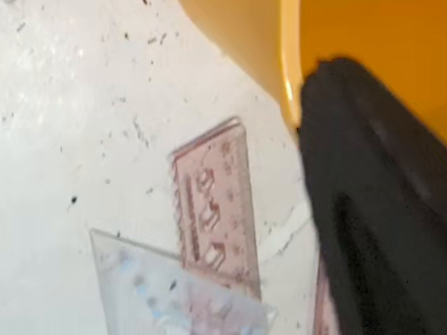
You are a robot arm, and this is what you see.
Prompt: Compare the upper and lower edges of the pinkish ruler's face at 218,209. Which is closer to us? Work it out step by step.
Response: Normal (right, down, forward): x=0.62, y=0.50, z=-0.60
Result: Upper.

